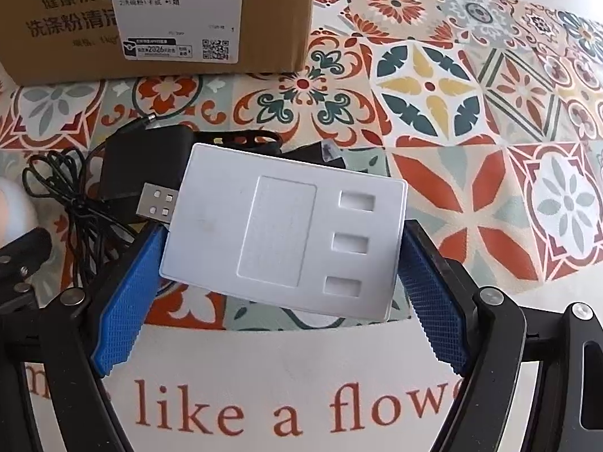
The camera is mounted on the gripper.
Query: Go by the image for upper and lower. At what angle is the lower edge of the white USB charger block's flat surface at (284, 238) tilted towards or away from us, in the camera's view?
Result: 5° towards.
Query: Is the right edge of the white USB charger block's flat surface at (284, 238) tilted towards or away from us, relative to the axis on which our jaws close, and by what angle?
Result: 2° towards.
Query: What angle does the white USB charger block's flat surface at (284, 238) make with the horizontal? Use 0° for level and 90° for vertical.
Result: 12°.
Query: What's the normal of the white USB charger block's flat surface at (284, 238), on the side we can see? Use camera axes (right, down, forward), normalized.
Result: x=0.02, y=-0.11, z=-0.99
